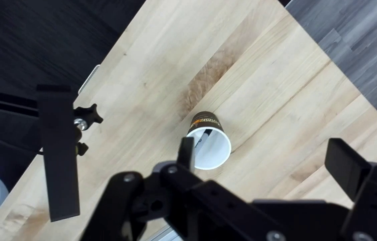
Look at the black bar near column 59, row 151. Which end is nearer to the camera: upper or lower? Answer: the upper end
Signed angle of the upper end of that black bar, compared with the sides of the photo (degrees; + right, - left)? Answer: -6
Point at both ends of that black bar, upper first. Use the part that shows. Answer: column 53, row 85 and column 66, row 218
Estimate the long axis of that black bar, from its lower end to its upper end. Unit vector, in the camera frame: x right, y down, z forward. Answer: (0.05, -0.96, -0.27)
